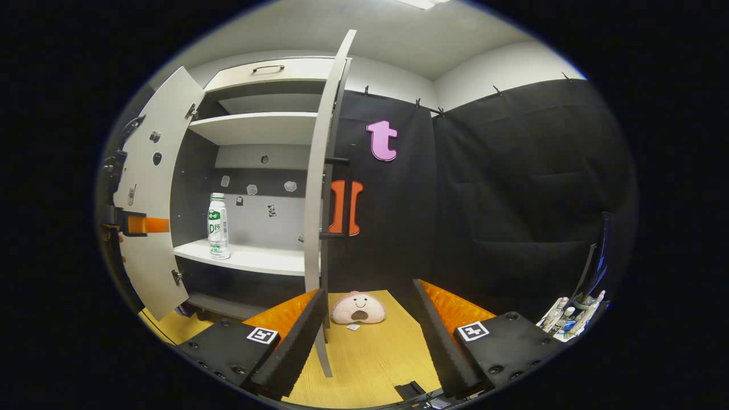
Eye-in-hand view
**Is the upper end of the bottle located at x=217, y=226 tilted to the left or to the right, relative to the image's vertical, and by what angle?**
3 deg left

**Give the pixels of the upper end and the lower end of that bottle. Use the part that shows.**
x=217, y=193 and x=221, y=259

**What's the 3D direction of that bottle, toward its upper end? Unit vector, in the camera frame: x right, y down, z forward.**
[0.00, -1.00, 0.05]

